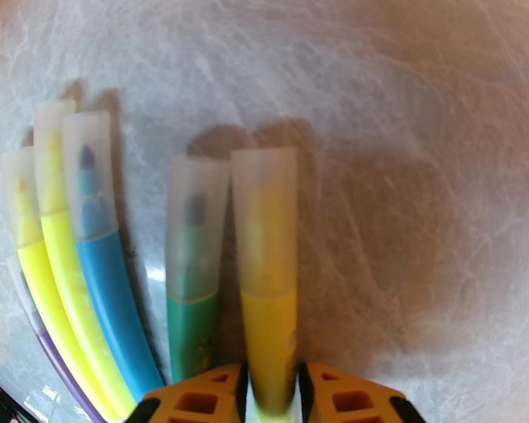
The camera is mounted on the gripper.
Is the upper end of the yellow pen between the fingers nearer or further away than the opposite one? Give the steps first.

Ends: upper (262, 148); lower (276, 421)
Axis, lower to upper (right, down, forward): (-0.05, -0.98, -0.18)
Result: nearer

